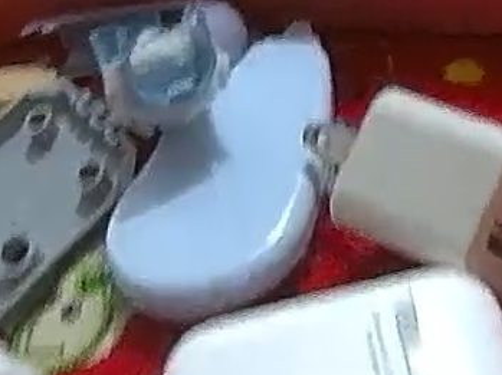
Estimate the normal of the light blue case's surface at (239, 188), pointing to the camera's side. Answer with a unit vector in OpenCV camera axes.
x=-0.27, y=-0.72, z=-0.64
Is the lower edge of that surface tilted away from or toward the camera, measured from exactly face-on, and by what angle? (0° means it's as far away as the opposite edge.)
toward by 48 degrees
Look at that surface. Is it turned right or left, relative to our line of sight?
left
